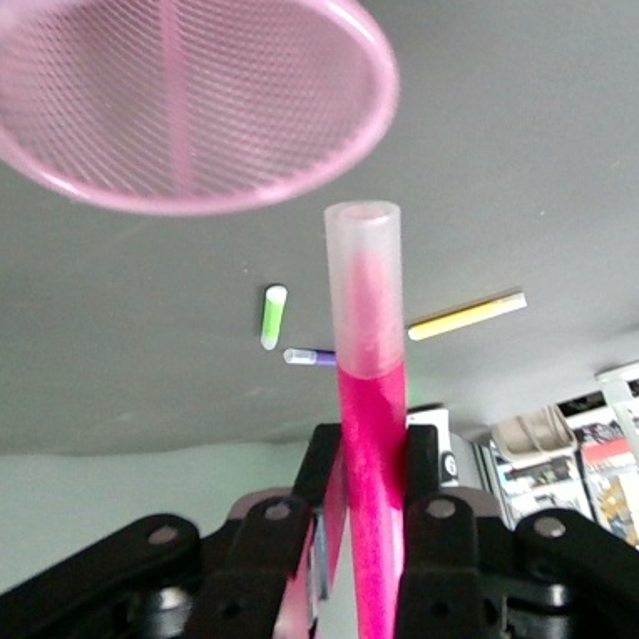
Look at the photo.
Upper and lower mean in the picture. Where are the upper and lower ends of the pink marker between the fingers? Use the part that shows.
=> <360, 202> and <384, 638>
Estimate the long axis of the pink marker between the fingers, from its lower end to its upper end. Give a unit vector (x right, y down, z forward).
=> (-0.07, -0.94, -0.33)
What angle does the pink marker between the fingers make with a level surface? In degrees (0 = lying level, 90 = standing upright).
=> 53 deg.
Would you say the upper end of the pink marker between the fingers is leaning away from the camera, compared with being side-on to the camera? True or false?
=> False.
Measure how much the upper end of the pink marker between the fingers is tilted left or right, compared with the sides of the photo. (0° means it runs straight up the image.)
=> 3 deg left.
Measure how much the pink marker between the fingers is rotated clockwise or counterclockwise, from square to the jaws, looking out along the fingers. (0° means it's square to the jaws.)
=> 1 deg counterclockwise.
